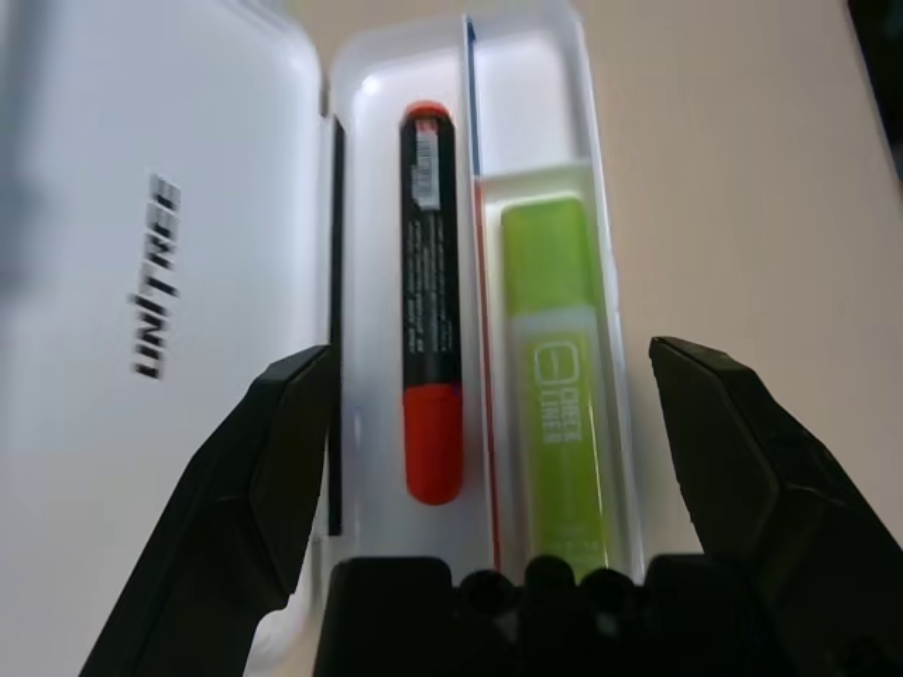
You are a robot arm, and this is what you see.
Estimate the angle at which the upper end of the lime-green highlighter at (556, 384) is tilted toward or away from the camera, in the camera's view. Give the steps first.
Ends: upper (547, 200); lower (564, 577)
Axis, lower to upper (right, down, forward): (0.00, -0.97, 0.26)
Result: Away by 11°.
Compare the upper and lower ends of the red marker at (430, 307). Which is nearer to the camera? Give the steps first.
Ends: lower (436, 504); upper (425, 103)
Axis, upper to lower (right, down, forward): (0.04, 0.97, -0.23)
Result: Lower.
